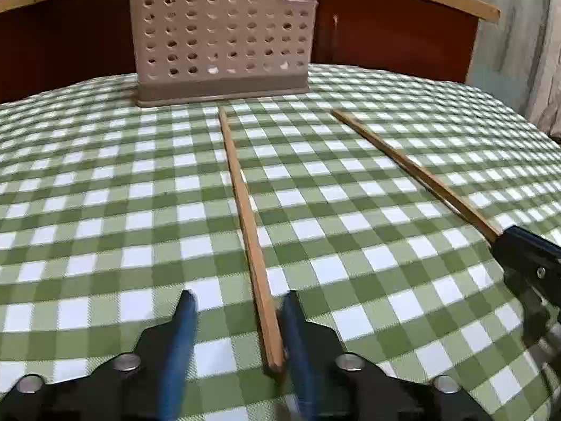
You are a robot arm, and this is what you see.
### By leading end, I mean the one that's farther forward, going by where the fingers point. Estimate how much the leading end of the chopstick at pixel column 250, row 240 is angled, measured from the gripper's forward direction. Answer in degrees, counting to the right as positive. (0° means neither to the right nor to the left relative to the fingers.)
-8

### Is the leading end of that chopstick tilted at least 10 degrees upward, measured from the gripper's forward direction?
yes

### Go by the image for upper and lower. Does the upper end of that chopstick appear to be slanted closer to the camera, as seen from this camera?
no

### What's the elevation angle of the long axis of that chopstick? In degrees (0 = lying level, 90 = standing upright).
0 degrees

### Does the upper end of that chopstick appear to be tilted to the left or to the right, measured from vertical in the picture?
left

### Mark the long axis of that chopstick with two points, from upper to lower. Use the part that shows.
column 221, row 108 and column 279, row 373

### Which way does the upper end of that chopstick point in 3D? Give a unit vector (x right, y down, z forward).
(-0.22, -0.62, 0.75)

